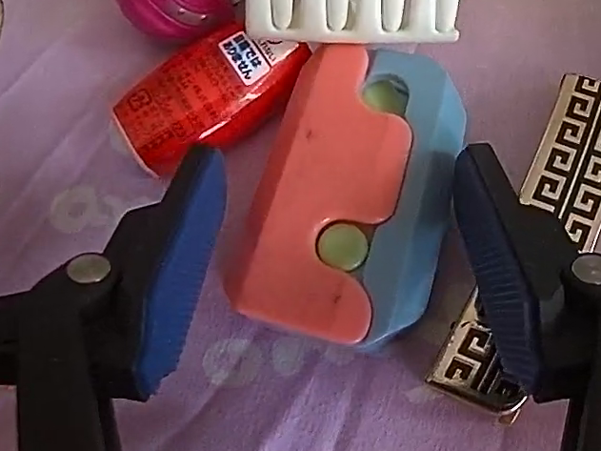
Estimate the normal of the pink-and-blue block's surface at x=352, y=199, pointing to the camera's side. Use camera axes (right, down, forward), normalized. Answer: (-0.15, -0.22, -0.96)
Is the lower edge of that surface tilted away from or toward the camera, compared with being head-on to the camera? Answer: toward the camera
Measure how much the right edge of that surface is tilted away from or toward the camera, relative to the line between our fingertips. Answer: 6 deg toward the camera
